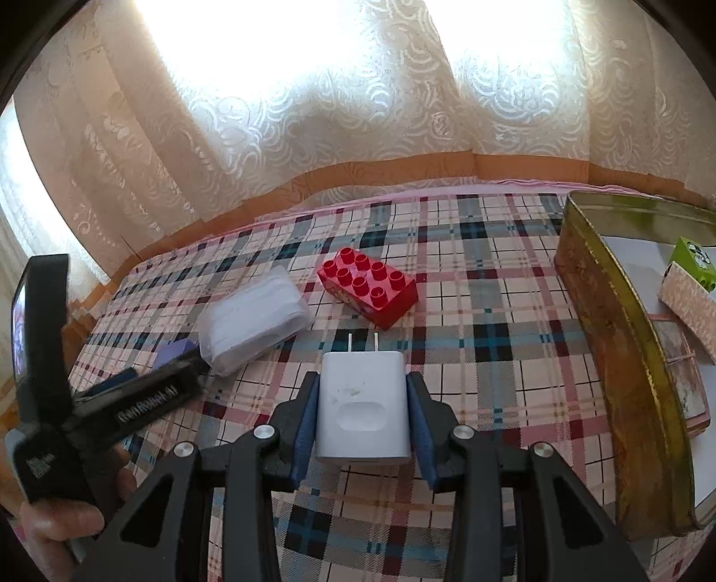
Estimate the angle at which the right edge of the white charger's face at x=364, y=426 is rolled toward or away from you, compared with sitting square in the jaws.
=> 3° toward
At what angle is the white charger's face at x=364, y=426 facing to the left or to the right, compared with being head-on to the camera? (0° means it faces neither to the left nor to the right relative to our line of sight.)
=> 2° left
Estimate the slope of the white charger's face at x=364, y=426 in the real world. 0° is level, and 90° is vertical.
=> 16°
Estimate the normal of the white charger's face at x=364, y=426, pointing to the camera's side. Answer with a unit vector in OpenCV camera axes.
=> x=-0.06, y=-0.56, z=-0.82
